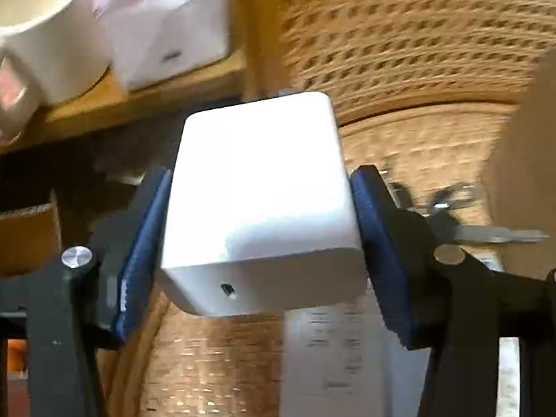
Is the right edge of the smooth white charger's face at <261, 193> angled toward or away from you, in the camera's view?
toward

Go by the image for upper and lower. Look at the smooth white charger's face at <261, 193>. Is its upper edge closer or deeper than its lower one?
deeper

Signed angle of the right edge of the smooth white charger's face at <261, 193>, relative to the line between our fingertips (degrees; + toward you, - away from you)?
9

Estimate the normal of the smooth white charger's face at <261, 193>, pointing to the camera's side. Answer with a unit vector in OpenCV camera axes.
x=-0.12, y=-0.57, z=-0.81

